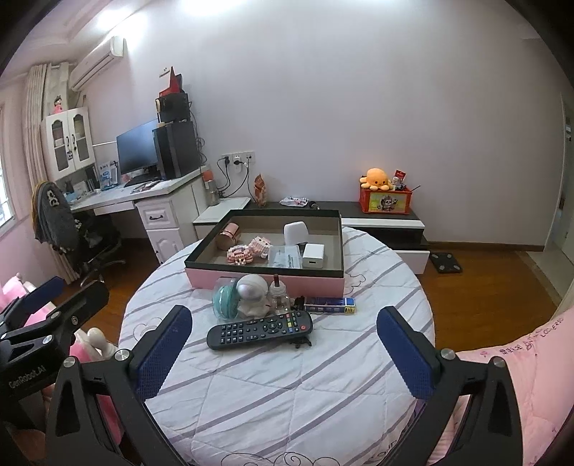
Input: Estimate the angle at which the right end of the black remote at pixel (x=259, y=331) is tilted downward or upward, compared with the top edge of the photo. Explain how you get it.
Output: Ends: right (x=312, y=320); left (x=206, y=339)
Result: Upward by 10°
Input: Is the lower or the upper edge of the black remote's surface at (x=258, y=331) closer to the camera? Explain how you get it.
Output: Normal (right, down, forward): [-0.15, -0.89, -0.42]
Result: The lower edge
